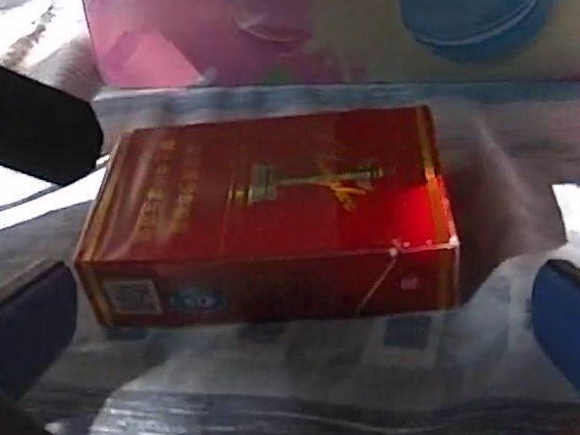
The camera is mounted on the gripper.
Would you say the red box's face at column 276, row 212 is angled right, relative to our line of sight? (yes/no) no
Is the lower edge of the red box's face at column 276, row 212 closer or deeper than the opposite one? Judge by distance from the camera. closer
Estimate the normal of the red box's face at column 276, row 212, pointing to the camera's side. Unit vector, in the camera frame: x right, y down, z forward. [-0.12, -0.73, -0.67]
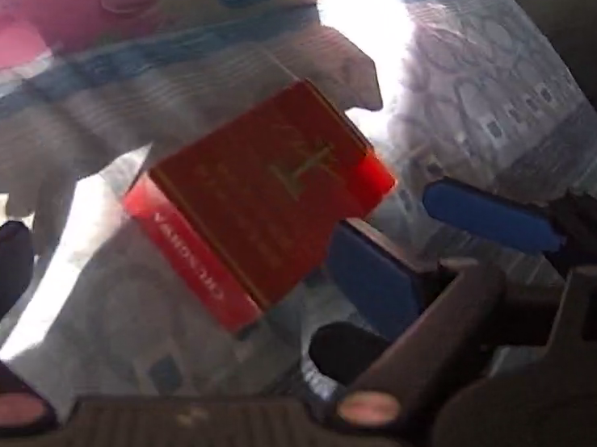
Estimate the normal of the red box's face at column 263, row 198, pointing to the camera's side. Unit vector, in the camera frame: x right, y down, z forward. [0.53, -0.42, -0.74]
